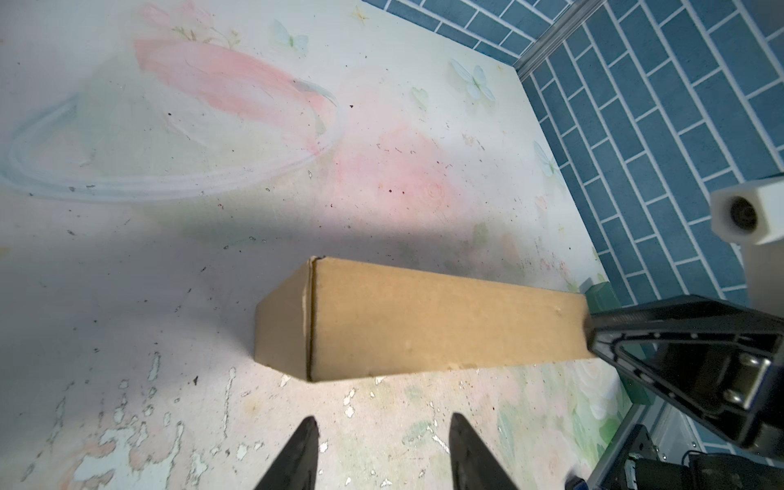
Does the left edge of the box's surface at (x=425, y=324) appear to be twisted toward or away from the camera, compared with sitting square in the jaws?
Toward

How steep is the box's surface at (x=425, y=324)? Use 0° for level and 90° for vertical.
6 degrees

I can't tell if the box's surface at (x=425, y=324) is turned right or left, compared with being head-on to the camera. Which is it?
Right

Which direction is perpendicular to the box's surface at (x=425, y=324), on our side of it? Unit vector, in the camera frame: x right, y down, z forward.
[0.51, -0.28, -0.81]

